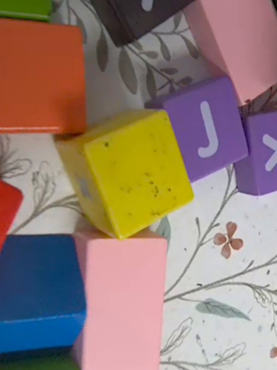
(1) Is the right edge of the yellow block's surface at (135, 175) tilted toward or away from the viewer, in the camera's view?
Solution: Away from the viewer
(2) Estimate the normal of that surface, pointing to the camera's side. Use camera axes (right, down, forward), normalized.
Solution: [0.34, 0.09, -0.94]
